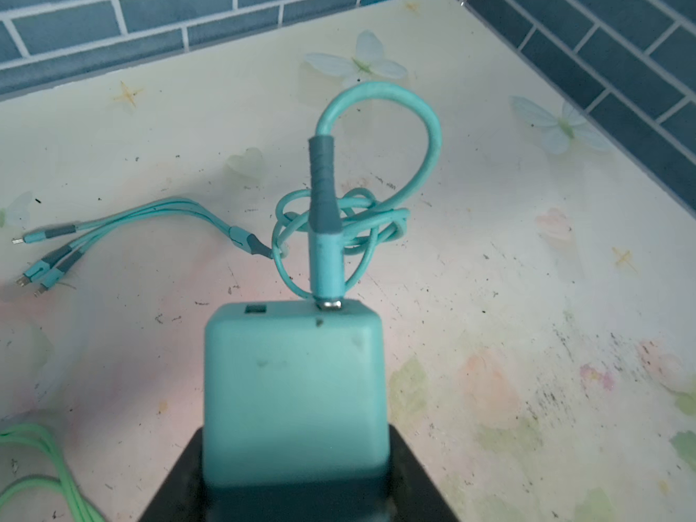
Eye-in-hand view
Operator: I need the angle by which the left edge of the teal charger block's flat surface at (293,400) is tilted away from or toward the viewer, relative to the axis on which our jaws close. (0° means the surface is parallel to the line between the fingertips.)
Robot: 3° toward the viewer
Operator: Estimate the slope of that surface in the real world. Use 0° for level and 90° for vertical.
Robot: 22°
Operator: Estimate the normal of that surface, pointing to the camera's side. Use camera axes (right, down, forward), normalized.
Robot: (0.22, -0.05, -0.97)
